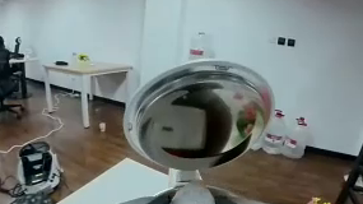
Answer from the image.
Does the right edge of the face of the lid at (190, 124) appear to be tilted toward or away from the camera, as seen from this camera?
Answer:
Away.
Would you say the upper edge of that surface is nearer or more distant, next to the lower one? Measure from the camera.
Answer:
Nearer.
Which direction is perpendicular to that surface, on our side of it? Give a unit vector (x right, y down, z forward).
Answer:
[0.09, 0.60, -0.80]
